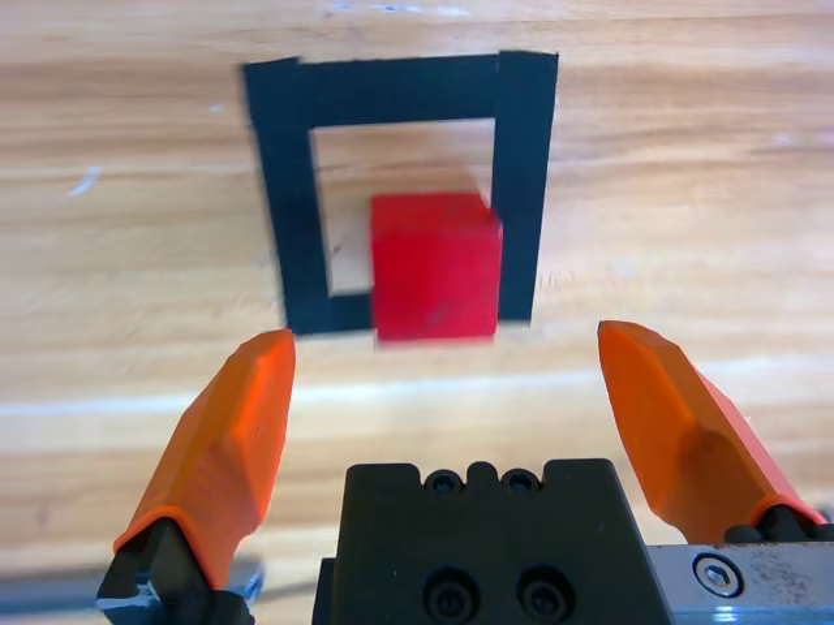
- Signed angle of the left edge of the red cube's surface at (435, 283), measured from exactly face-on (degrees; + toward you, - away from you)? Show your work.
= Normal (right, down, forward): (0.05, 0.49, -0.87)
Result: 5
